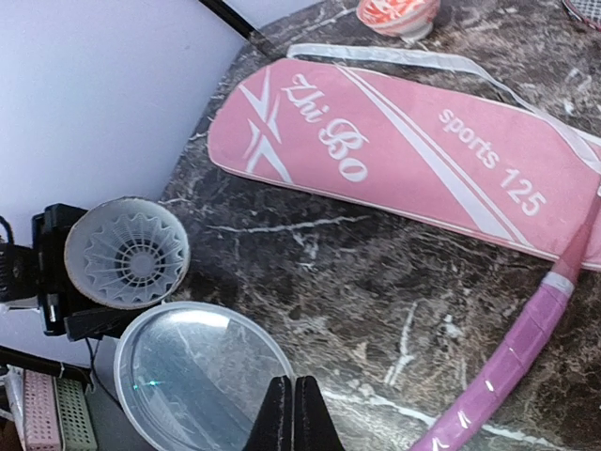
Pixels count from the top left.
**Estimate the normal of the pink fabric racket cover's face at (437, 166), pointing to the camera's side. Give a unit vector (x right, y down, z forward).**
[-0.65, -0.30, -0.69]

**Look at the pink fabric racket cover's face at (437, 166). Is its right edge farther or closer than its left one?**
Closer

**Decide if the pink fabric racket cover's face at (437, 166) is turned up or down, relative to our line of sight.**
Up

